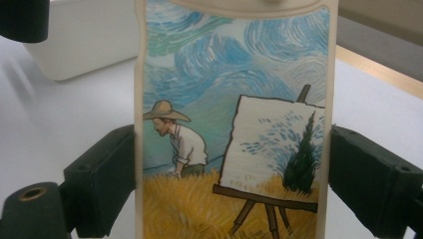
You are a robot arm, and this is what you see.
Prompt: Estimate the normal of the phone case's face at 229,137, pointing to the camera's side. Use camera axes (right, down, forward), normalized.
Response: x=-0.01, y=0.08, z=-1.00

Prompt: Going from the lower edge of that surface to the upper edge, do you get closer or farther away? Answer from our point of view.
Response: closer

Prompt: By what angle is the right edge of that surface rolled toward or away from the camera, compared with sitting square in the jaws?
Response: 1° toward the camera

